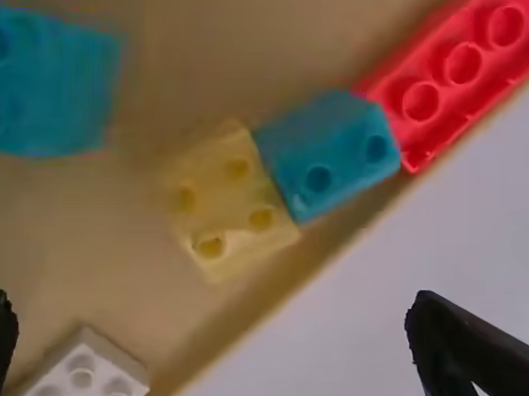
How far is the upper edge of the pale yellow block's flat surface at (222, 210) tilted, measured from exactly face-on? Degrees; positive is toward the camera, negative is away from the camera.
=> 19
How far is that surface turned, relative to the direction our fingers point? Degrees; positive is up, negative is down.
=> 13
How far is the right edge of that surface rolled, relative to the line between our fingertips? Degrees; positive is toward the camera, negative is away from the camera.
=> -5
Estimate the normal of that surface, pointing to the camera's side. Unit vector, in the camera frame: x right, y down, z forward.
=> [0.21, 0.29, -0.93]
